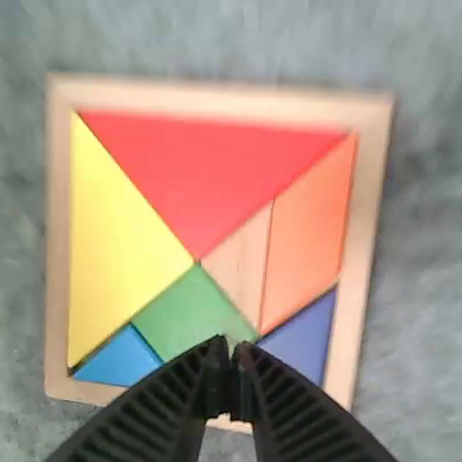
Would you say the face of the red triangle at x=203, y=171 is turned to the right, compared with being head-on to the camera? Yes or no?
no

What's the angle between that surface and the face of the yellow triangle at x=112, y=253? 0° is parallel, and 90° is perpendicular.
1 degree

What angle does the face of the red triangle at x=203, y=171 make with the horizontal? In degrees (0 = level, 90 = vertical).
1 degree

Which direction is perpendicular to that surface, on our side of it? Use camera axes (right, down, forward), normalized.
[-0.27, 0.09, -0.96]

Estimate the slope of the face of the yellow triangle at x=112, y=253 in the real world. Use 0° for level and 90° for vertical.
0 degrees

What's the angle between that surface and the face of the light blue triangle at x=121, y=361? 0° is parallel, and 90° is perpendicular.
2 degrees

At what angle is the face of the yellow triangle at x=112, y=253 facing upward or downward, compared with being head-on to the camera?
10 degrees down

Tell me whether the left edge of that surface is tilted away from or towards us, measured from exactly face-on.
away

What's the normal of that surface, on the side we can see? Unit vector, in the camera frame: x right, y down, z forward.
[-0.27, 0.11, -0.96]

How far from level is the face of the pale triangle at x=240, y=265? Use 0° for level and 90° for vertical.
0 degrees

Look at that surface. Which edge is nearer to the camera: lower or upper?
upper

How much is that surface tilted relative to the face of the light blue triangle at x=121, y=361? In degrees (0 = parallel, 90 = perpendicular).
1 degree

